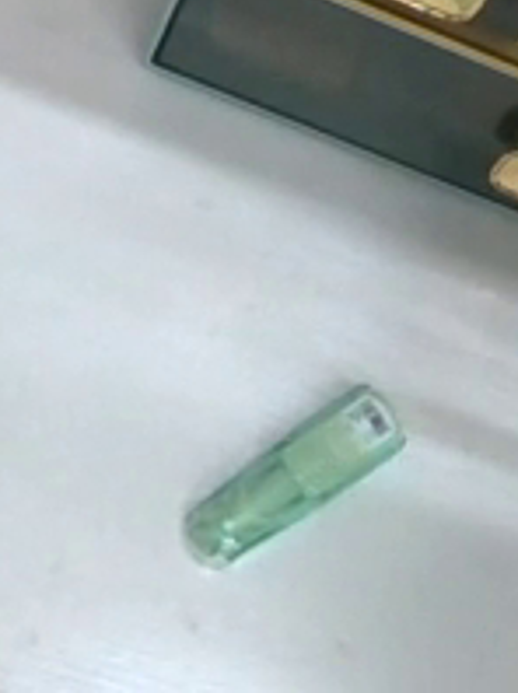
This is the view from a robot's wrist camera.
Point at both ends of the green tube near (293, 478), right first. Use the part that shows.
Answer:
(391, 409) and (192, 550)
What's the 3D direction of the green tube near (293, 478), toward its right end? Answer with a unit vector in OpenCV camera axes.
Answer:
[0.78, -0.46, 0.43]
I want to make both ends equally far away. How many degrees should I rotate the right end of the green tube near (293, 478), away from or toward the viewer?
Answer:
turn it 25 degrees toward the viewer
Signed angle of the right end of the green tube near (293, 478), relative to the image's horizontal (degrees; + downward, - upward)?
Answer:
-35
